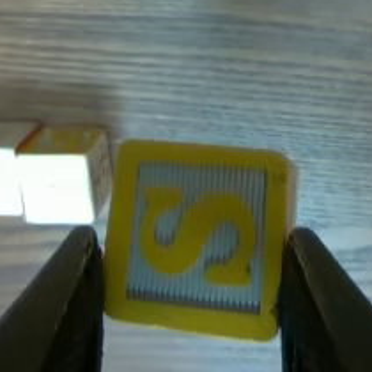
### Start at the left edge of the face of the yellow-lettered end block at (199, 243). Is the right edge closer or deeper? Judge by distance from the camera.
Closer

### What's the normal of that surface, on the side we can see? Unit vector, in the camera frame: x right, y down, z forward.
x=-0.18, y=-0.01, z=-0.98

